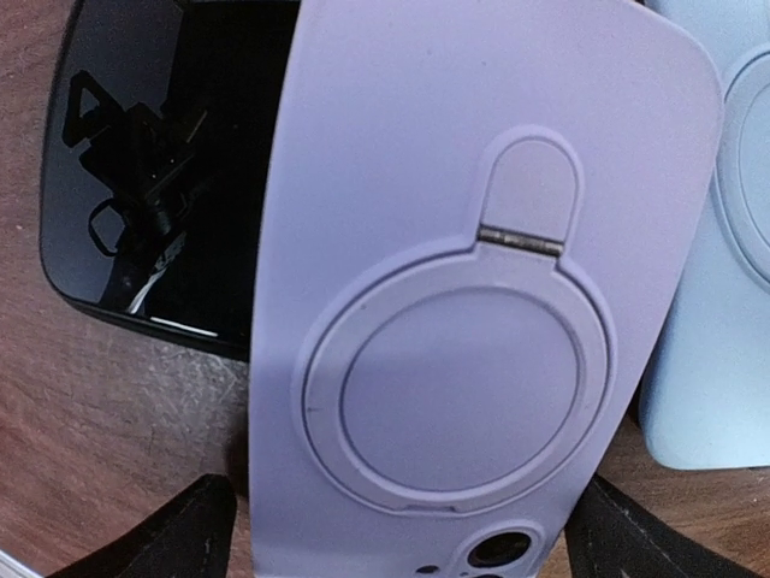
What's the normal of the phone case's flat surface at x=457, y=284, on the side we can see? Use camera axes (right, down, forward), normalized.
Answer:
(0.04, 0.31, -0.95)
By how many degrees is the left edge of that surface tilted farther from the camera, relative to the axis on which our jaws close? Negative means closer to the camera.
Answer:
-3
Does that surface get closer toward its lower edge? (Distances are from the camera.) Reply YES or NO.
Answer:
NO
